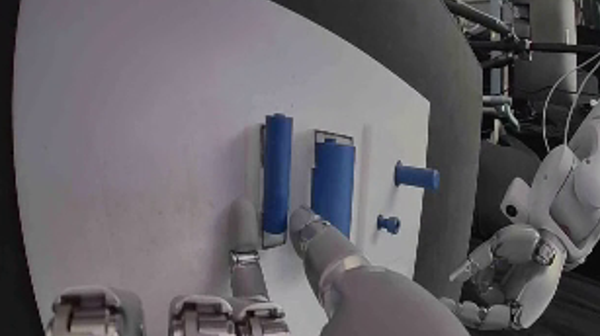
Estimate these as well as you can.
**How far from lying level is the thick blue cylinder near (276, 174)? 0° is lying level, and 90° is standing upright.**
9 degrees

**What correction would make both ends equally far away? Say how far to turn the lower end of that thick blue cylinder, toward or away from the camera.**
turn it 10 degrees toward the camera

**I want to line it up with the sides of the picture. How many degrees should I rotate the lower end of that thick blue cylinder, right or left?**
turn it 2 degrees right

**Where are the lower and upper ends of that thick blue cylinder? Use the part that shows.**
(274, 233) and (279, 114)

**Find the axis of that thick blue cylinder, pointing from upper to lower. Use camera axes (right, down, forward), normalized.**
x=-0.07, y=0.99, z=0.15

